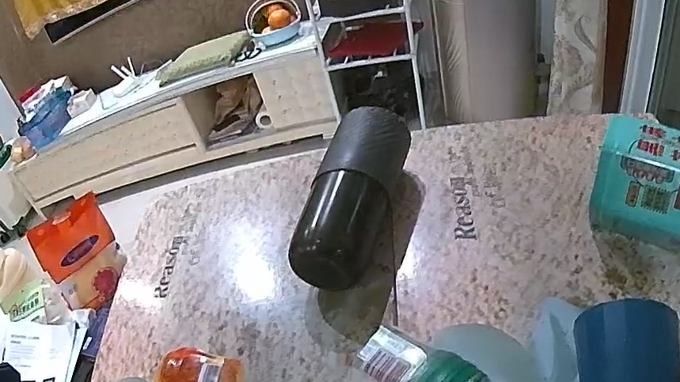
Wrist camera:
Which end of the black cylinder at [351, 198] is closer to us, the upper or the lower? the lower end
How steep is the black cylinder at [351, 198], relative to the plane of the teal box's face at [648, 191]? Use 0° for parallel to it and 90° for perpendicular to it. 51 degrees
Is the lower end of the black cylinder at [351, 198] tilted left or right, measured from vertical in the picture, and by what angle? left by 20 degrees
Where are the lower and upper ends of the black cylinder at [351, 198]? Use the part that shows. [321, 288] and [384, 109]
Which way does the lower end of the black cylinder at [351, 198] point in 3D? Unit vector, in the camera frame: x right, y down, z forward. x=-0.28, y=0.77, z=-0.57
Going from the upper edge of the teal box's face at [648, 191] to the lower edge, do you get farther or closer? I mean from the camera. farther
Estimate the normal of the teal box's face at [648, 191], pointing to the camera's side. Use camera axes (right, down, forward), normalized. x=-0.57, y=0.22, z=-0.79
